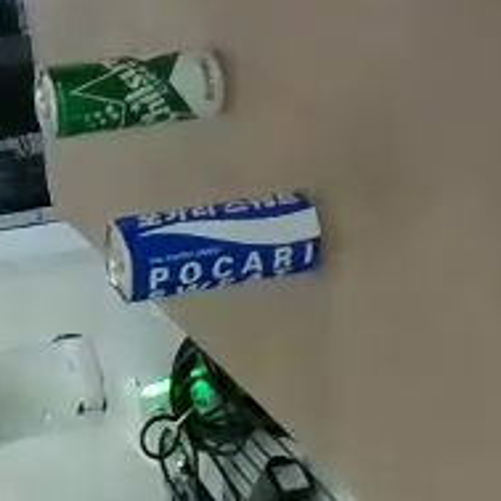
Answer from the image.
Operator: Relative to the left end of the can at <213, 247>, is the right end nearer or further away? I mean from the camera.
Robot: further away
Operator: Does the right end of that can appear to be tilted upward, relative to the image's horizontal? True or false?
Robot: true
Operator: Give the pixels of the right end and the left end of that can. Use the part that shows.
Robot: <320, 225> and <107, 269>
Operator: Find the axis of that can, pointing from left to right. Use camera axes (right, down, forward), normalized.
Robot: x=0.89, y=-0.19, z=0.42
